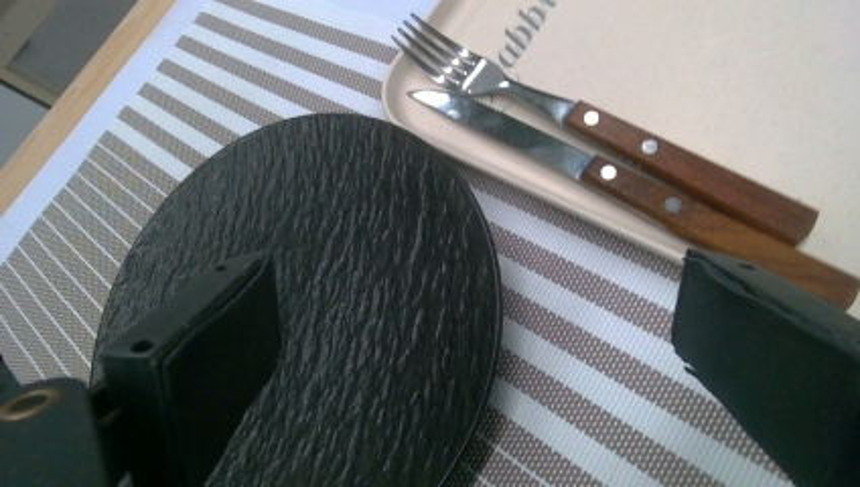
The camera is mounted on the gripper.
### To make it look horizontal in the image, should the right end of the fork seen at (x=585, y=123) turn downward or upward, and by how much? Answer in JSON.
{"turn": "up", "degrees": 24}

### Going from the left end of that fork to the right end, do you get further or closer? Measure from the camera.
Closer.

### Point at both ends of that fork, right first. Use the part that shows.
(x=813, y=226) and (x=392, y=37)

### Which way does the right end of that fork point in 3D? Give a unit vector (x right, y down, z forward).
(0.69, 0.52, -0.50)

